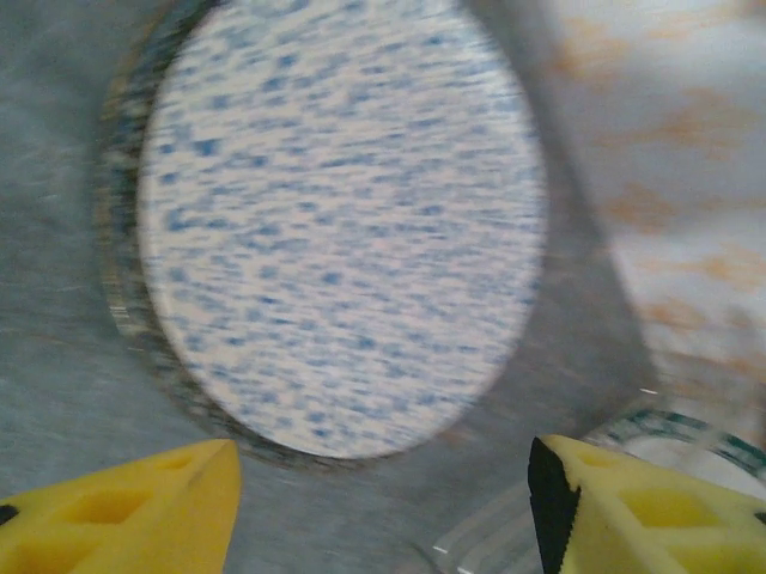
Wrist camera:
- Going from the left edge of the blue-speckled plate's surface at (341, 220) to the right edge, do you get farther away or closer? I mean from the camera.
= farther away
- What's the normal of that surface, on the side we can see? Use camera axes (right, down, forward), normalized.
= x=0.62, y=0.11, z=-0.77
